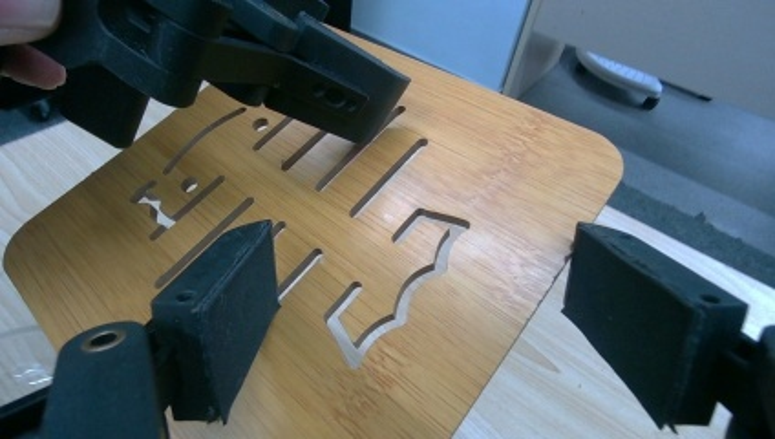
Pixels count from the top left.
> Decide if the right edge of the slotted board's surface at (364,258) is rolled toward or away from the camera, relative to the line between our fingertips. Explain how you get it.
Normal (right, down, forward): [-0.13, -0.48, -0.87]
Line between the fingertips: [1.00, 0.01, 0.01]
Result: toward the camera
